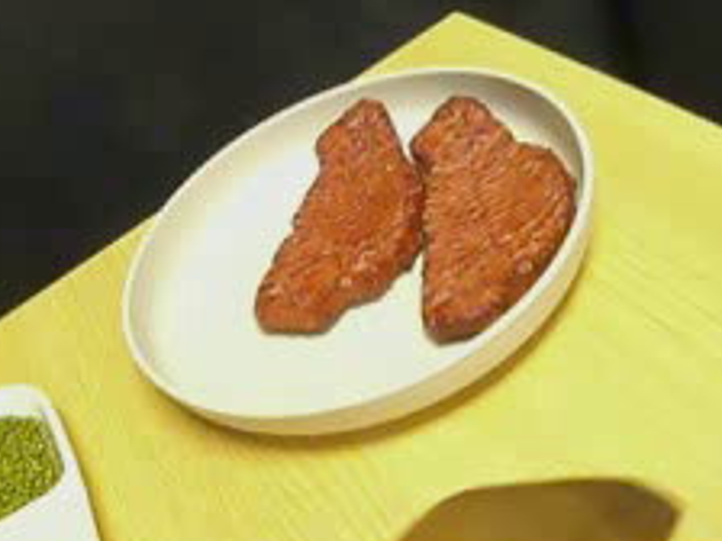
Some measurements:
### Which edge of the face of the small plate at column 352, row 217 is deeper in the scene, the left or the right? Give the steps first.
Normal (right, down, forward): (-0.48, -0.59, -0.65)
Result: The left edge

